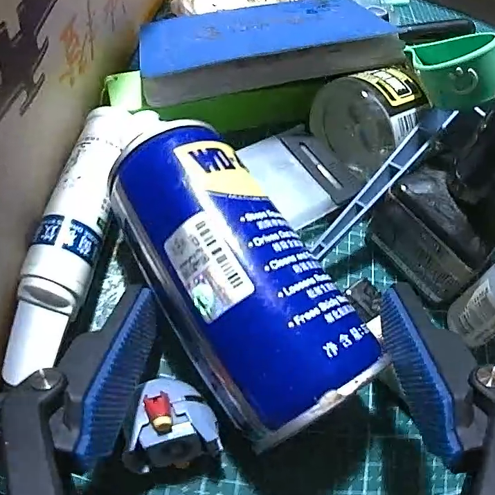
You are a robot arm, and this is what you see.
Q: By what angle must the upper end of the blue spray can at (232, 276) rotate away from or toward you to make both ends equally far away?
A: Turn it 19° toward me
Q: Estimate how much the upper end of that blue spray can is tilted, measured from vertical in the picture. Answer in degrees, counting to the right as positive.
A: -32
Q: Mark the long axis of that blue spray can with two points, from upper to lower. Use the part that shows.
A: (148, 131) and (323, 416)
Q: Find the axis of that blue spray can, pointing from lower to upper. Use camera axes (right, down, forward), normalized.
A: [-0.51, -0.80, 0.31]
